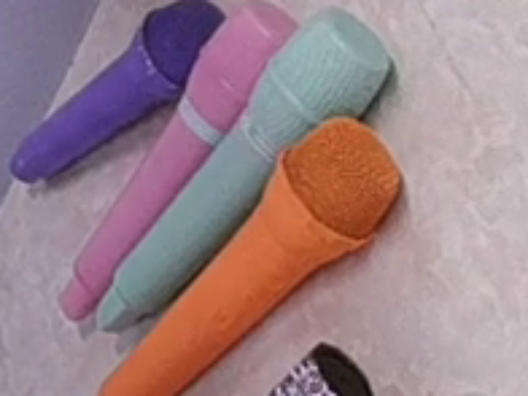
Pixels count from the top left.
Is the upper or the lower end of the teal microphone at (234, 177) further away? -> the lower end
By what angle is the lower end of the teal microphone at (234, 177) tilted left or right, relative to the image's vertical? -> left by 40°
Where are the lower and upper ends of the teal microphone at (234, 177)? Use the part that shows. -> (103, 329) and (361, 21)
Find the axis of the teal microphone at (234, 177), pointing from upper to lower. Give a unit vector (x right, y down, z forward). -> [-0.55, 0.58, 0.60]
